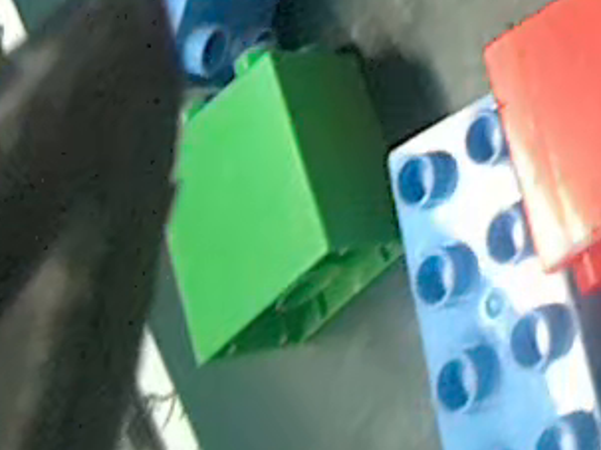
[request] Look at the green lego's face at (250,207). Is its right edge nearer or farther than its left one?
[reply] nearer
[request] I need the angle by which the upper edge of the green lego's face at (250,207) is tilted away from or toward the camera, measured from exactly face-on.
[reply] 0 deg
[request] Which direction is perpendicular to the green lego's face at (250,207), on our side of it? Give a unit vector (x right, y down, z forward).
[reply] [-0.58, 0.01, -0.82]
